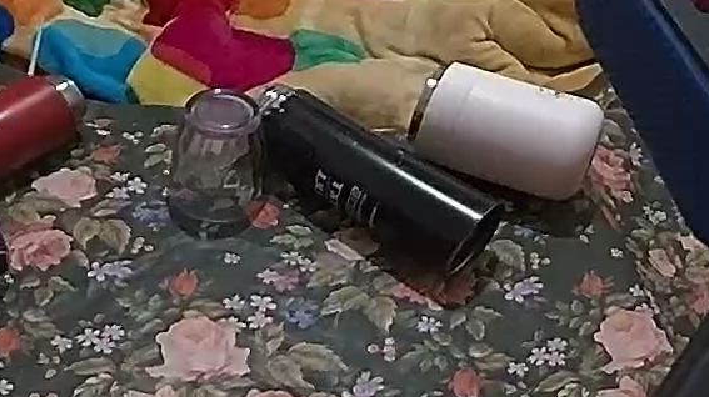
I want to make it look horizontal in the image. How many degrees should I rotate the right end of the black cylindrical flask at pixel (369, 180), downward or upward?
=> Turn it upward by 33 degrees
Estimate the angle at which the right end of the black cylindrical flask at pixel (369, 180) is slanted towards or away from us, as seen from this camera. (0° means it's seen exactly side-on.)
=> Towards us by 24 degrees
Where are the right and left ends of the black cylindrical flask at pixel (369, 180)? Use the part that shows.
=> (484, 249) and (257, 104)
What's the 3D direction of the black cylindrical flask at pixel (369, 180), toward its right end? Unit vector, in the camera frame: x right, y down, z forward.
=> (0.74, 0.54, -0.39)
